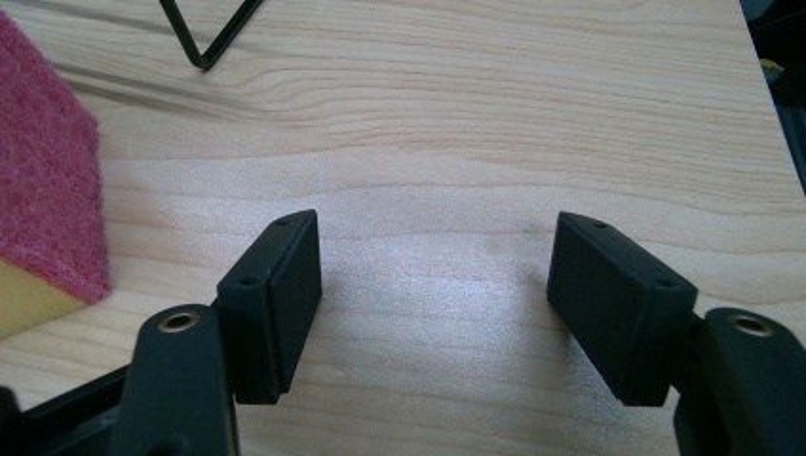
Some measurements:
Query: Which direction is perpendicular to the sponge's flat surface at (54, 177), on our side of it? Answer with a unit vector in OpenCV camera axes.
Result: (0.93, -0.33, 0.19)
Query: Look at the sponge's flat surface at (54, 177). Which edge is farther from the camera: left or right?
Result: The right edge
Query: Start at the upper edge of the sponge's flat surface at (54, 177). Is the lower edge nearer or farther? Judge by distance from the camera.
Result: Nearer
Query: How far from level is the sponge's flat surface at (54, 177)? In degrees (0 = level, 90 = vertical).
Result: 90 degrees
